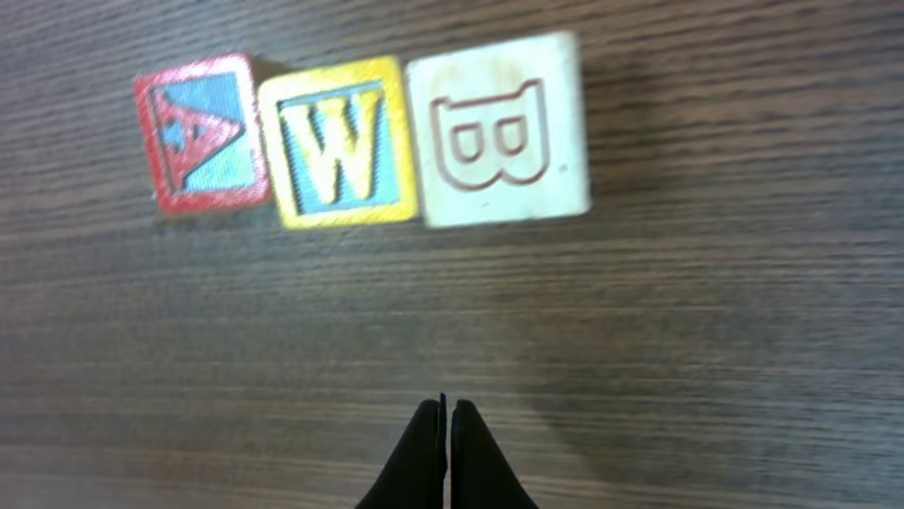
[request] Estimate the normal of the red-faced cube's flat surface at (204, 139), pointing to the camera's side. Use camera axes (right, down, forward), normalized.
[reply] x=-0.25, y=0.22, z=-0.94
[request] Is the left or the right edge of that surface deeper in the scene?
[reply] the left edge
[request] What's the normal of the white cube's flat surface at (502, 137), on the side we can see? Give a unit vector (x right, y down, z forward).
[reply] x=-0.24, y=0.22, z=-0.94
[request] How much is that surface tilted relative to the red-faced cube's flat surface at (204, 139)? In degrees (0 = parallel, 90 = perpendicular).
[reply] 0 deg
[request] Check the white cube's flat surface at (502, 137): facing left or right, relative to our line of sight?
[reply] left
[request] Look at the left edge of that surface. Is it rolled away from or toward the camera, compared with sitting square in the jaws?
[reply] away from the camera
